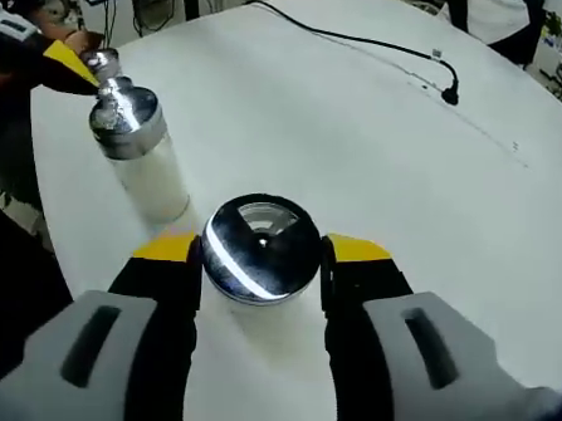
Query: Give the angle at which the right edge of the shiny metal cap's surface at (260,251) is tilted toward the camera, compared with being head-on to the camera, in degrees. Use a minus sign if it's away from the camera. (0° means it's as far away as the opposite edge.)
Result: 0
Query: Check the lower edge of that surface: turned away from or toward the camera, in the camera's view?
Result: Toward.
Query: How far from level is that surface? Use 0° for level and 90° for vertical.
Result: 5 degrees.
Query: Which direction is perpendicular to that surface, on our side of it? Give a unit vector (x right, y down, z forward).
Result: [0.06, -0.38, -0.92]
